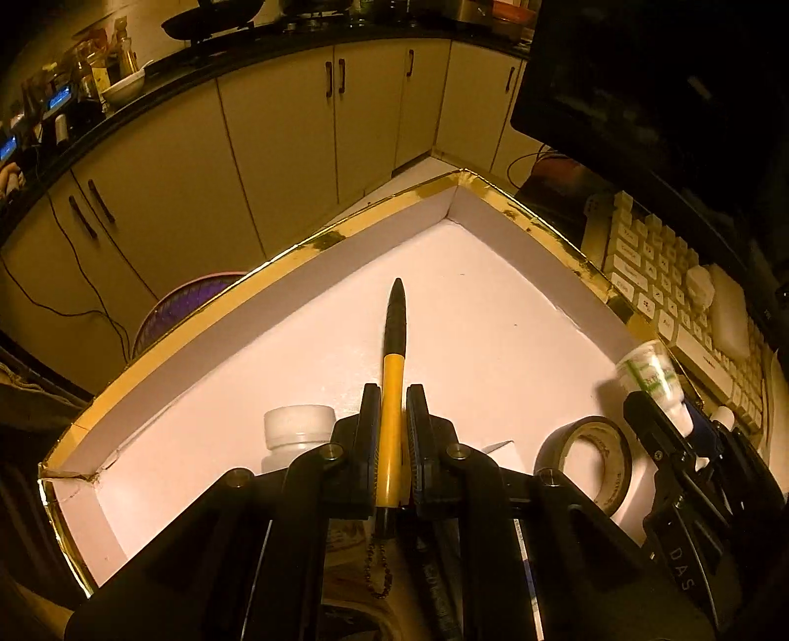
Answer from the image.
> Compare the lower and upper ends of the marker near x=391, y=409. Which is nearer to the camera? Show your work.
Ends: upper x=397, y=277; lower x=385, y=539
Axis, lower to upper (right, down, forward): x=0.04, y=-0.77, z=0.64
Result: lower
